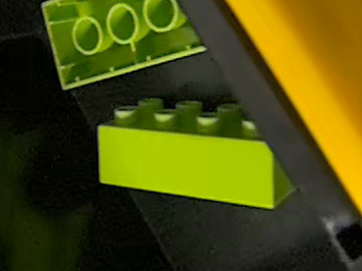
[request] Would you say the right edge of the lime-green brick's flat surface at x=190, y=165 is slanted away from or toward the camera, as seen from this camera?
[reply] toward
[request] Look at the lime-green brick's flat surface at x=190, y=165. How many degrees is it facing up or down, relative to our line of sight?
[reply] 17° down
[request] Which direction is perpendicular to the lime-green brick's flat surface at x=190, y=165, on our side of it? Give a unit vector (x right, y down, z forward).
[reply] [-0.45, 0.23, -0.86]
